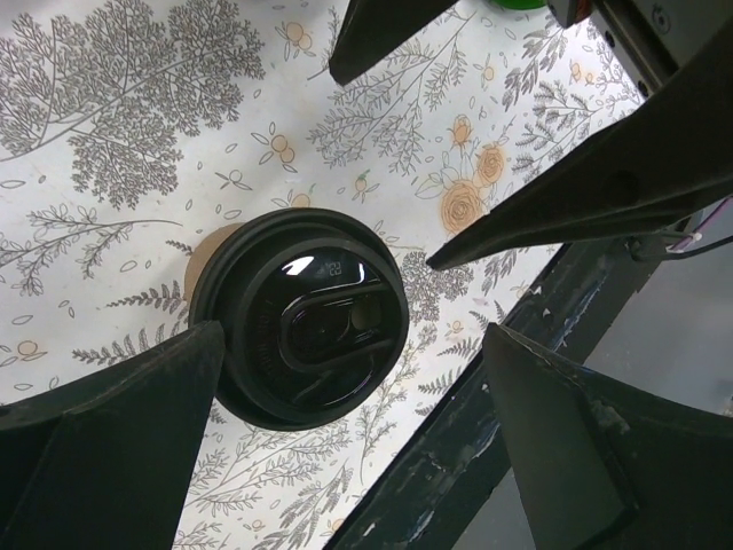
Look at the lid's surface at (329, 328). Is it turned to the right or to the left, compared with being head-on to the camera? to the right
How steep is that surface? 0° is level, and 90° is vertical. 3°
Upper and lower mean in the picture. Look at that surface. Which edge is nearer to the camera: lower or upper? the upper edge
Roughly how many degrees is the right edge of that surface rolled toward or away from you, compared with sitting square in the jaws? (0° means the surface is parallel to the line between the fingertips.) away from me by 29°
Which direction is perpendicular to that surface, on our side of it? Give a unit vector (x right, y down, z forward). [0.50, 0.15, -0.85]
